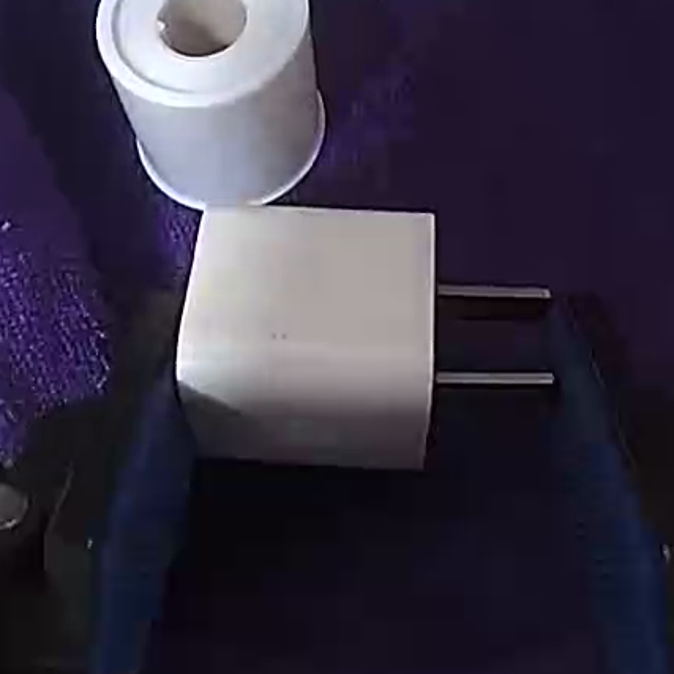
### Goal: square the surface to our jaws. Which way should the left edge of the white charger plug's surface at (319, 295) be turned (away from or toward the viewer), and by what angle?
Turn it 1 deg away from the viewer

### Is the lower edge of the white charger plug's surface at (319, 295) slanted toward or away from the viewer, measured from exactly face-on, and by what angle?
26 deg toward the viewer

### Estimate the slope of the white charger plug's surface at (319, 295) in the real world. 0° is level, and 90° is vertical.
8 deg

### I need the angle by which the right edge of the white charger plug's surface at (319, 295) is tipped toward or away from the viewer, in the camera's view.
1 deg toward the viewer

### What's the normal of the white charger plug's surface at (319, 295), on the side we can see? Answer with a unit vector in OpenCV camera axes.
x=0.00, y=-0.40, z=-0.91

